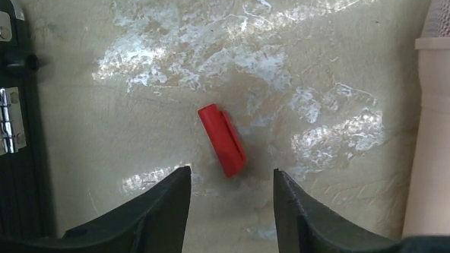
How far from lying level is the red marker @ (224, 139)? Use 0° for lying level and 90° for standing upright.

1 degree

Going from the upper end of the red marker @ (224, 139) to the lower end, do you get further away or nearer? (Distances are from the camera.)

further away

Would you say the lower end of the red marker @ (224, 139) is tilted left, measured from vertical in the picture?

nope

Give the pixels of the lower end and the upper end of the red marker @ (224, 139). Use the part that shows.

(240, 172) and (208, 105)

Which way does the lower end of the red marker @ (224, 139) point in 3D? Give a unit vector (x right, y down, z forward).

(0.42, 0.90, 0.12)

